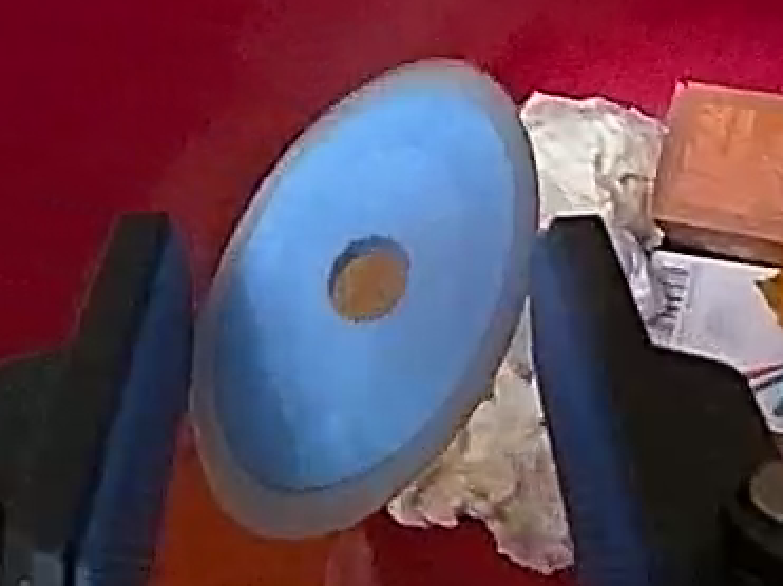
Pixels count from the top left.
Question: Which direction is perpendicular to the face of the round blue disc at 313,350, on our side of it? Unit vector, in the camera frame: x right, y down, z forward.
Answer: [-0.17, -0.38, -0.91]

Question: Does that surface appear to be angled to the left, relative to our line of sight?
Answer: yep

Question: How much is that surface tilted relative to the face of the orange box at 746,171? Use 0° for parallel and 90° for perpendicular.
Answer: 19 deg

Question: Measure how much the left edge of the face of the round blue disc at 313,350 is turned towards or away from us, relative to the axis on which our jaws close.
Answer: 11 deg away from us

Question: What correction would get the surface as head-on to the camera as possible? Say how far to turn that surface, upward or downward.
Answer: turn it 20 deg downward

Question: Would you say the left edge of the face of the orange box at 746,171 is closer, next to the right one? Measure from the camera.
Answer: nope

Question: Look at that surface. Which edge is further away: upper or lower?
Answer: the upper edge

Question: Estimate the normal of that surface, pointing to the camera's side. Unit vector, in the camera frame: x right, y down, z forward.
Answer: [-0.44, -0.19, -0.88]

